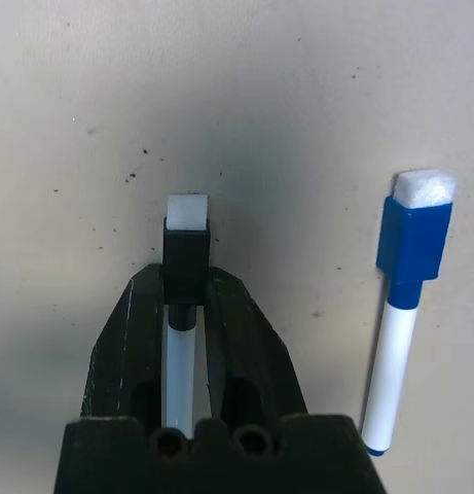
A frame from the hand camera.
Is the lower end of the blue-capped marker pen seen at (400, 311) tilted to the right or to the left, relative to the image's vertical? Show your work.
Ends: lower (373, 454); upper (426, 169)
Result: Left.
